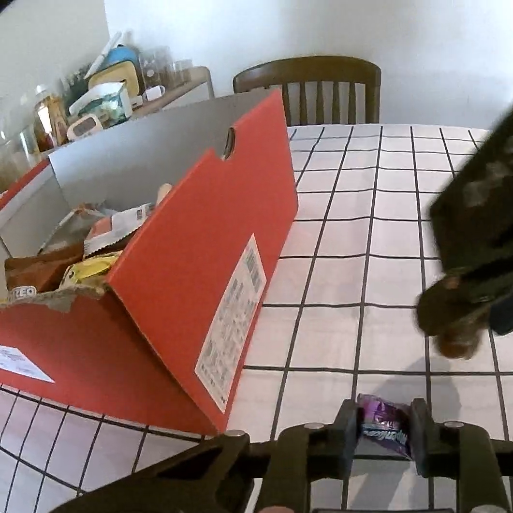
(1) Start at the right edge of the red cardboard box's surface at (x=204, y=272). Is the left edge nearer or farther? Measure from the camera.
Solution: nearer
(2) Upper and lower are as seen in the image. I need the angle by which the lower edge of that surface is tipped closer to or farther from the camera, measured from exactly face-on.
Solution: closer by 3°
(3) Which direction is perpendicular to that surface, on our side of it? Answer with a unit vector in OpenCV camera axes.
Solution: [0.93, -0.03, -0.37]
